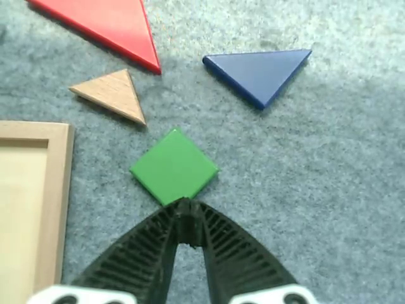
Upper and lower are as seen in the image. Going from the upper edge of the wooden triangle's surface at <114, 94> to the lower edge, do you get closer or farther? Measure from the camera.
closer
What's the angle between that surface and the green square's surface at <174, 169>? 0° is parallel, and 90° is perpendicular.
2°
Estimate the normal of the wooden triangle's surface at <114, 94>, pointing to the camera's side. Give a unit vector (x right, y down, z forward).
[0.05, -0.21, -0.98]
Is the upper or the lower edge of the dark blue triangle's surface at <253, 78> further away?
upper
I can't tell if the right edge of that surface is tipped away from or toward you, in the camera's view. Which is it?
away
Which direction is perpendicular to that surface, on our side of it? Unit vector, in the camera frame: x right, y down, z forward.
[0.09, -0.19, -0.98]
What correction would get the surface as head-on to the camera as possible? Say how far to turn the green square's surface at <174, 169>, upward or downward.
turn it down by 7°
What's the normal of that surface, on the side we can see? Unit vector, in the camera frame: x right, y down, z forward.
[0.04, -0.18, -0.98]
